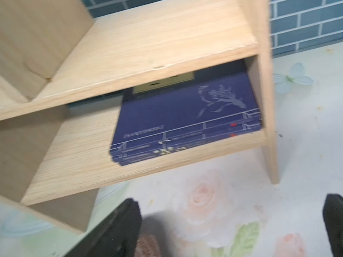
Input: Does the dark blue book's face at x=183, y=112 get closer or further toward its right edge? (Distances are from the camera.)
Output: closer
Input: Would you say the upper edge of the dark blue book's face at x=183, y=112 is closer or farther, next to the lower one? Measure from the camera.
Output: farther
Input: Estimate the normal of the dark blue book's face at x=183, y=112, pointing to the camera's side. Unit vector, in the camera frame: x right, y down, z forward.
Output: x=-0.35, y=-0.51, z=-0.79
